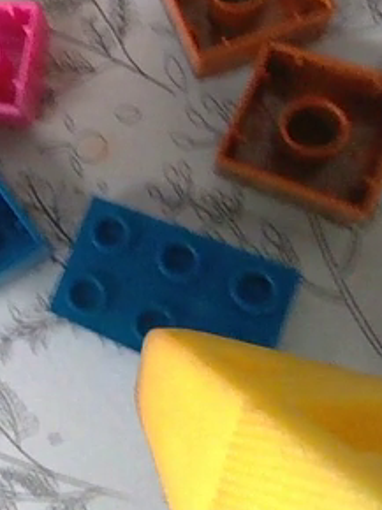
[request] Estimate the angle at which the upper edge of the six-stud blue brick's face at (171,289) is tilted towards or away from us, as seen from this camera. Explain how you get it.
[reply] Normal (right, down, forward): x=-0.06, y=-0.10, z=-0.99
Result: away by 3 deg
